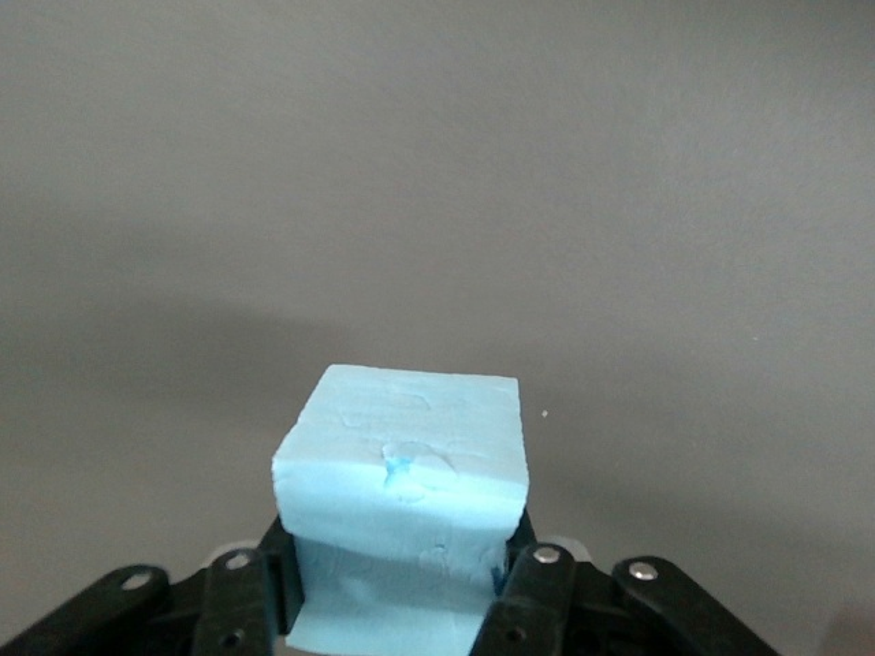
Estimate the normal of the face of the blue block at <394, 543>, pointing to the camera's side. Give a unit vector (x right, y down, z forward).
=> [-0.06, 0.34, -0.94]
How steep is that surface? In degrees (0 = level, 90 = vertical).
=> 6 degrees
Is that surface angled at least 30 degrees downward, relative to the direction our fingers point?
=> nope
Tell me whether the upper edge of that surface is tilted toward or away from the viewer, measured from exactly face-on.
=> toward
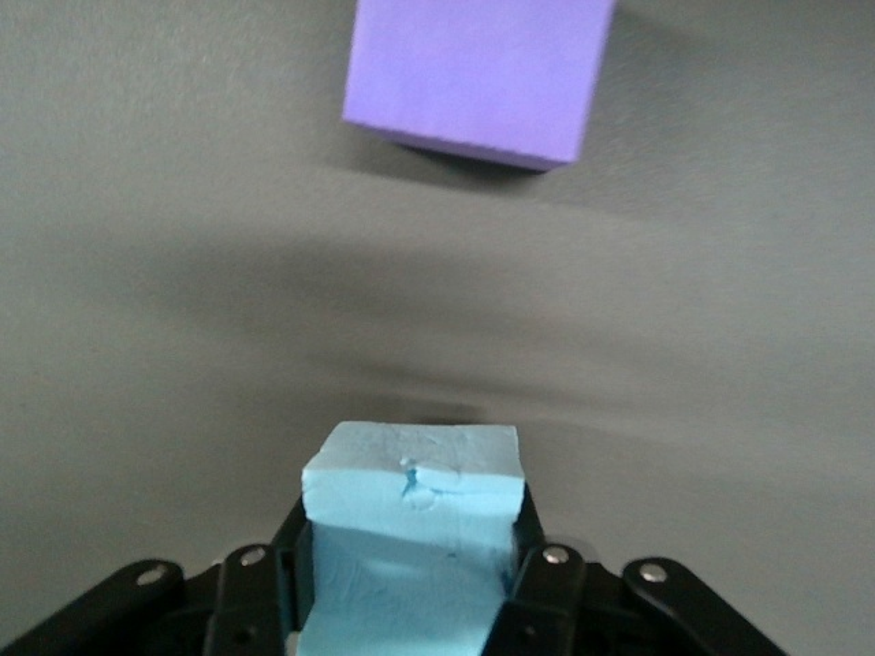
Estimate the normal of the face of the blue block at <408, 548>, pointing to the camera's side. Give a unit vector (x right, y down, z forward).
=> [0.00, 0.21, -0.98]
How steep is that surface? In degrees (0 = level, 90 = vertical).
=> 4 degrees
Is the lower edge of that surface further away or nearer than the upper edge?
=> further away
